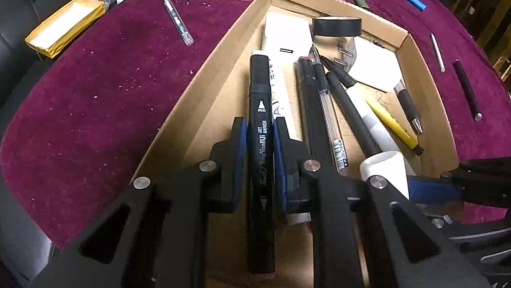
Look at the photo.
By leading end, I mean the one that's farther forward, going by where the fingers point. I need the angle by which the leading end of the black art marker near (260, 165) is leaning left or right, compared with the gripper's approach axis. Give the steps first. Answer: Ends: upper (258, 53); lower (263, 274)
Axis, lower to upper (right, down, forward): [-0.01, -0.94, 0.35]
Fingers: [0.01, -0.59, 0.81]
Result: 1° left
